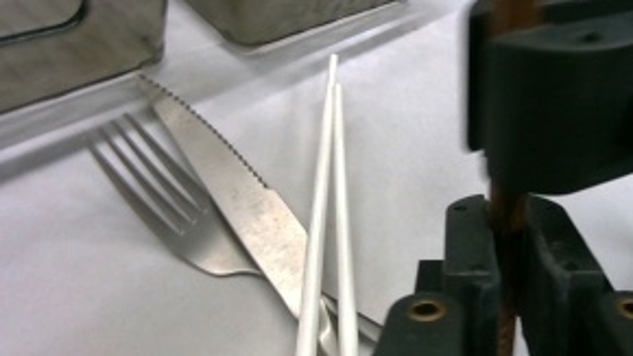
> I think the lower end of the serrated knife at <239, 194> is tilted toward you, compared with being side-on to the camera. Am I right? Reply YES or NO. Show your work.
Ends: lower <319, 299>; upper <148, 73>
Axis, upper to lower (right, down, forward): x=0.56, y=0.74, z=-0.37
Result: YES
